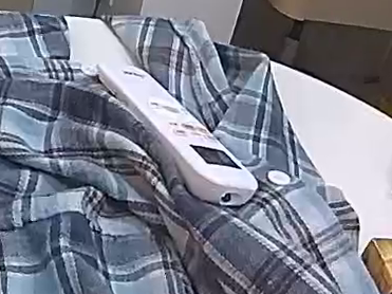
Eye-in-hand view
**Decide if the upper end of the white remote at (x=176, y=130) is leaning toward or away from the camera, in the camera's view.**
Away

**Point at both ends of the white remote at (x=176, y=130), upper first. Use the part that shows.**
(x=108, y=55) and (x=241, y=207)

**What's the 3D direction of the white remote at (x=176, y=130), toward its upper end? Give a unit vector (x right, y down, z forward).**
(-0.47, -0.50, 0.73)

